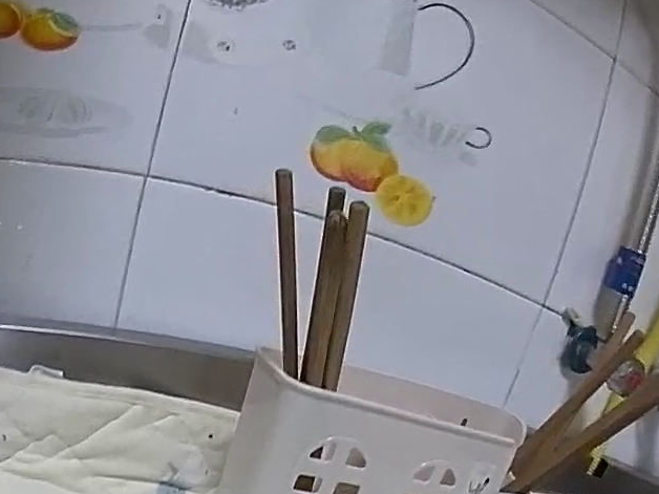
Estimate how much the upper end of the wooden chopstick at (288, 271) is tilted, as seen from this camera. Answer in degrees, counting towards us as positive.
17

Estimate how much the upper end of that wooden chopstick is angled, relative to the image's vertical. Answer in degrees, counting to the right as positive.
-2

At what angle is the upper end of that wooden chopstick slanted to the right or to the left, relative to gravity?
To the left by 17 degrees

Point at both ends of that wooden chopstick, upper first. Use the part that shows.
(282, 168) and (290, 376)

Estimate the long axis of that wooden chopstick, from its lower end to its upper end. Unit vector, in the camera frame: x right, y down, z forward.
(0.01, -0.97, -0.25)

